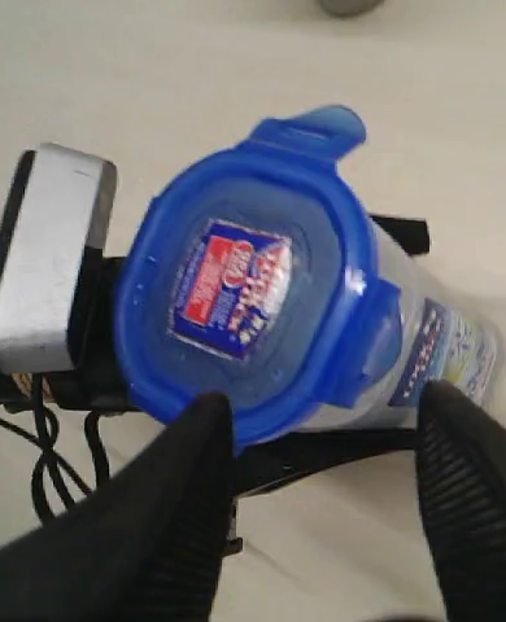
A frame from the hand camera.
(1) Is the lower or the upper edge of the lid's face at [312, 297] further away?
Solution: Upper
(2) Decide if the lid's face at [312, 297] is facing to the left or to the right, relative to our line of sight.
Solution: Left
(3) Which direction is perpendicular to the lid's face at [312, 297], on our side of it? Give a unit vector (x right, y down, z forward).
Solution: [-0.57, -0.17, -0.81]
